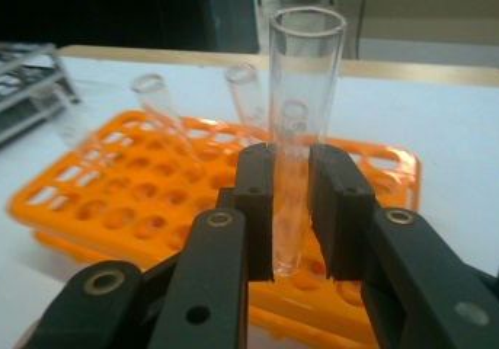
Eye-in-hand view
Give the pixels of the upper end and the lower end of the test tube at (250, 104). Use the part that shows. (239, 64) and (260, 143)
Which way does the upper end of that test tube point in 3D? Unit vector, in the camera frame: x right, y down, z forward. (-0.22, -0.68, -0.69)
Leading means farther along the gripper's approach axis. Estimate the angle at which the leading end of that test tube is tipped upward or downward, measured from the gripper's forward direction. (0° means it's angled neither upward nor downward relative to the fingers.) 62 degrees down.
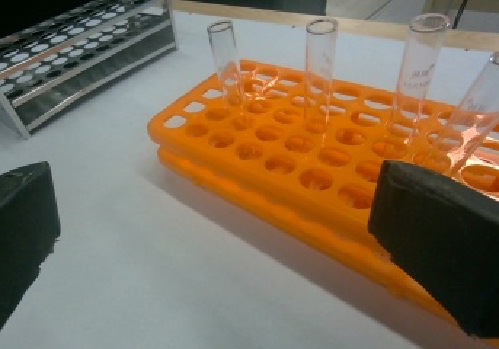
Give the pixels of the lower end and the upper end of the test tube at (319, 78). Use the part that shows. (315, 133) and (322, 17)
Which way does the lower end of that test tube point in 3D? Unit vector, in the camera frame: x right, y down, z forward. (0.11, 0.61, 0.79)
